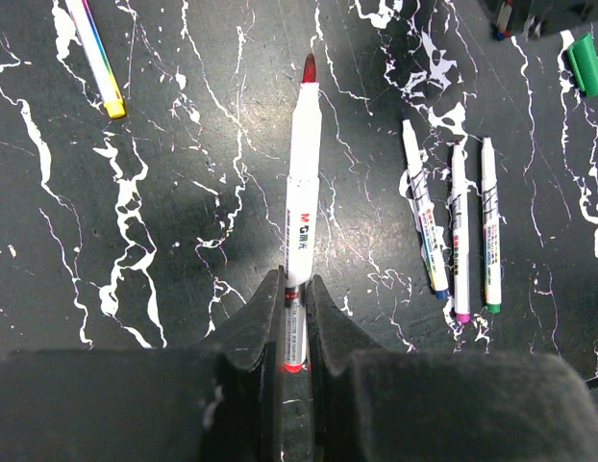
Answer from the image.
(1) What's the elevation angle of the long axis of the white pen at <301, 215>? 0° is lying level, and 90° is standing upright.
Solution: 20 deg.
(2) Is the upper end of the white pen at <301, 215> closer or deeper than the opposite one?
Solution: Closer.
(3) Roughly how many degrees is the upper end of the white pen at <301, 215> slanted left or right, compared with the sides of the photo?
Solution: Right by 4 deg.
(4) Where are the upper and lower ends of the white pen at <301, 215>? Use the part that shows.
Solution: <313, 54> and <290, 372>
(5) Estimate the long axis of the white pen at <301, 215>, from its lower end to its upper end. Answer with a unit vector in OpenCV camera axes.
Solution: [0.06, -0.87, -0.49]
